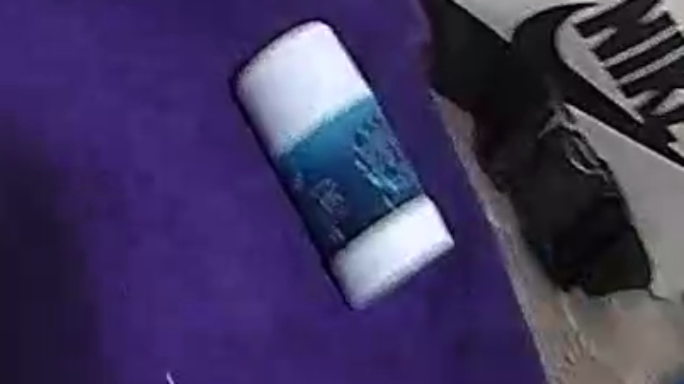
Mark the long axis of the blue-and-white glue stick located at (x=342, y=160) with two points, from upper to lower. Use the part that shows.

(x=277, y=38) and (x=400, y=285)

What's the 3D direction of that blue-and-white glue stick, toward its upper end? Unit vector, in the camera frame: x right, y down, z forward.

(-0.48, -0.87, 0.12)

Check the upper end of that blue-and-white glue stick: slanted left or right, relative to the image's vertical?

Left.

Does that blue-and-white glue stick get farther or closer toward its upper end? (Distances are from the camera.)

Farther.

